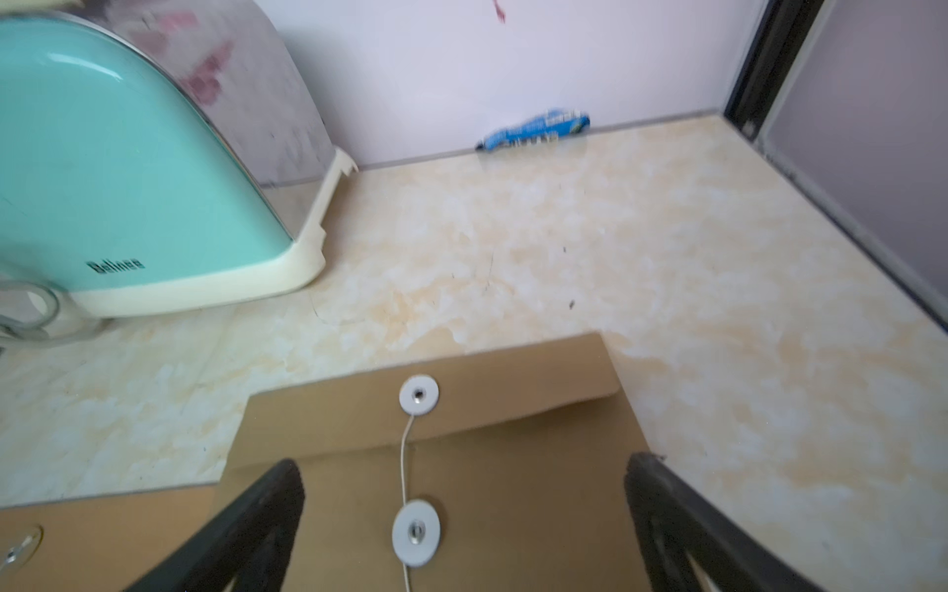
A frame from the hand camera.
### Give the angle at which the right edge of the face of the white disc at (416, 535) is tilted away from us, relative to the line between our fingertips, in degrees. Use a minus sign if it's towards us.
-8

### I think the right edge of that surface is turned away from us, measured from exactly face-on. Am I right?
no

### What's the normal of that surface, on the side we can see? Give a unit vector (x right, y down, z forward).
x=-0.12, y=-0.64, z=-0.76

